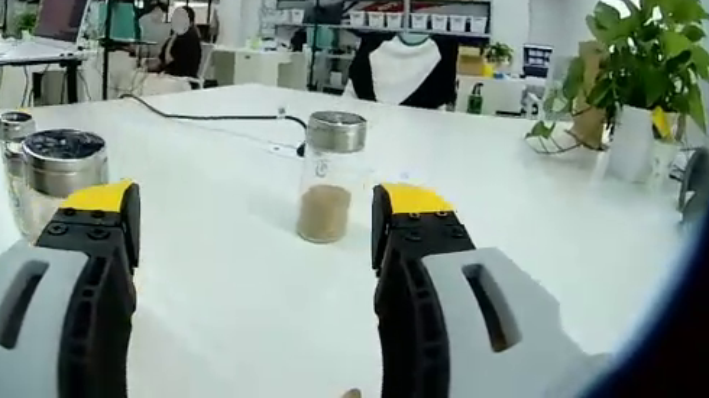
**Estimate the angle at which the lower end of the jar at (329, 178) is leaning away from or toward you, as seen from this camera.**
Away from me by 25 degrees.

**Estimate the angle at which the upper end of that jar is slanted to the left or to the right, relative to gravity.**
0 degrees.

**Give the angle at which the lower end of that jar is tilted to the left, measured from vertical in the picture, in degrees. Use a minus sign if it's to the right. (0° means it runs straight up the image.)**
9

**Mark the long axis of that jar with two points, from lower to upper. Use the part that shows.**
(317, 242) and (338, 112)

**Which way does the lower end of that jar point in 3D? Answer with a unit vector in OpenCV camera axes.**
[-0.15, 0.88, 0.45]

